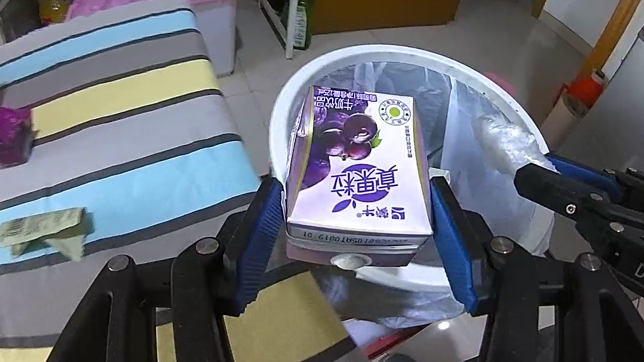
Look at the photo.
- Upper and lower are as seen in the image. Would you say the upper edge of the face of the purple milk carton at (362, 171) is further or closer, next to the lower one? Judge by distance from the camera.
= further
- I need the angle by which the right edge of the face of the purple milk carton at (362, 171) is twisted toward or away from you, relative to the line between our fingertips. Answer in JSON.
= {"direction": "away", "degrees": 5}
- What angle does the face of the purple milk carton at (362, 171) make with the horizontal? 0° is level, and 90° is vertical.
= 7°
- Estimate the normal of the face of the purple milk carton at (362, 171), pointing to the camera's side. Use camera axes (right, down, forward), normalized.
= (0.02, -0.53, -0.85)
